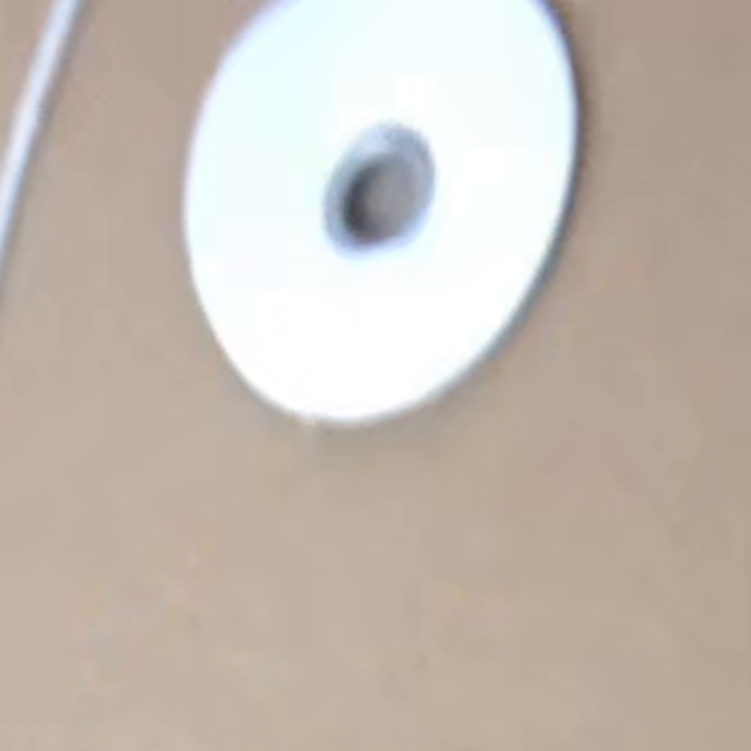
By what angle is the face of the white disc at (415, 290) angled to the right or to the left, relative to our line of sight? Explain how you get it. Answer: Normal (right, down, forward): [-0.43, -0.39, -0.82]
Result: 27° to the left
